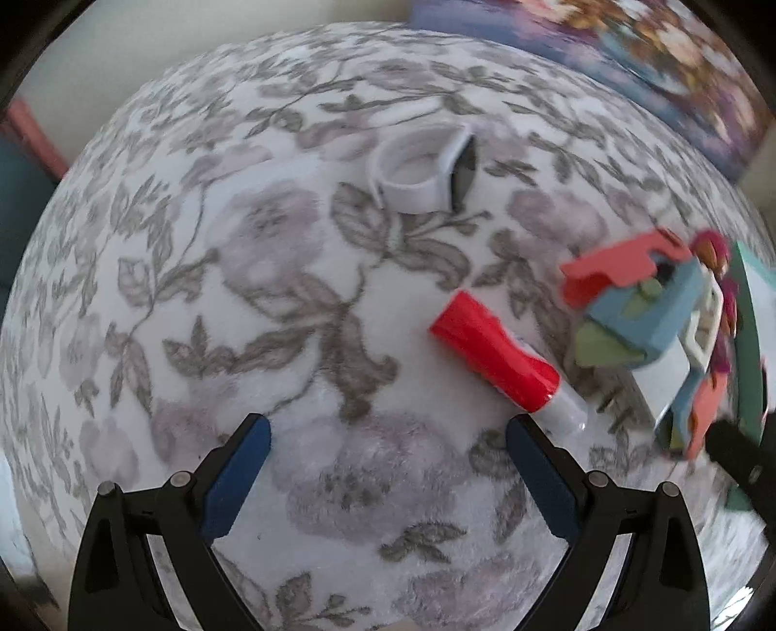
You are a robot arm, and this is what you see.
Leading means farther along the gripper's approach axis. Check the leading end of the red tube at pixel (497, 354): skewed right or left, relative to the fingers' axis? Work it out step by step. Ends: left (444, 307); right (548, 402)
Axis, right to left (right, down, forward): (-0.74, -0.65, 0.19)
Fingers: (-0.02, -0.21, 0.98)
Result: left
